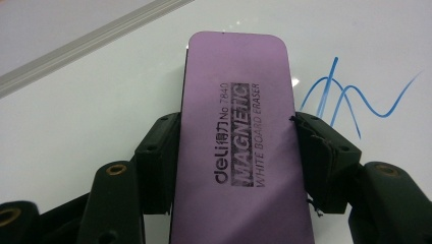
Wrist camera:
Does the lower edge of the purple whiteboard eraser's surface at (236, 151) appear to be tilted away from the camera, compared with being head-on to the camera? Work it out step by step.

Normal (right, down, forward): [0.04, -0.39, -0.92]
Result: nope

